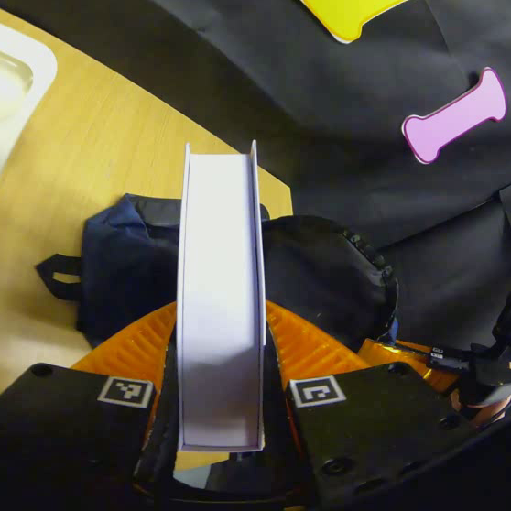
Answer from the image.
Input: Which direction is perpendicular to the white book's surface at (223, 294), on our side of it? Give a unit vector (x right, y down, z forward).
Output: x=0.09, y=-0.24, z=-0.97
